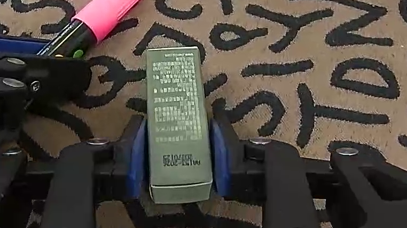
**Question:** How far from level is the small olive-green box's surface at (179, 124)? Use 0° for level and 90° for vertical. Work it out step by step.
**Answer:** Normal (right, down, forward): (-0.04, -0.51, -0.86)
Up: (-0.01, -0.44, -0.90)
Result: 5 degrees

